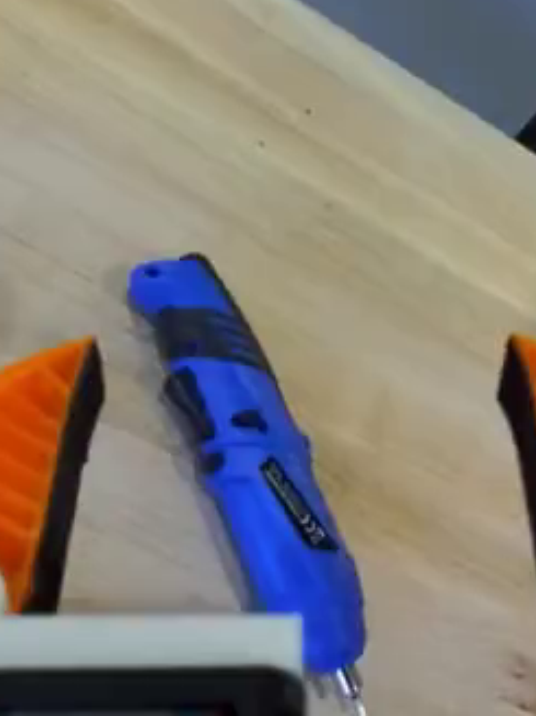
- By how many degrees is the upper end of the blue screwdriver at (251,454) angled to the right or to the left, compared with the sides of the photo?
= to the left by 24 degrees
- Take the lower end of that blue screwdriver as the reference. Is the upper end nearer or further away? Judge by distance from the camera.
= further away
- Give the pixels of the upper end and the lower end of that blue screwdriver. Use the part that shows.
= (163,253) and (345,670)
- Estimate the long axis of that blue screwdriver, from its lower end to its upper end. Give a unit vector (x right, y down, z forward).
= x=-0.41, y=-0.88, z=0.23
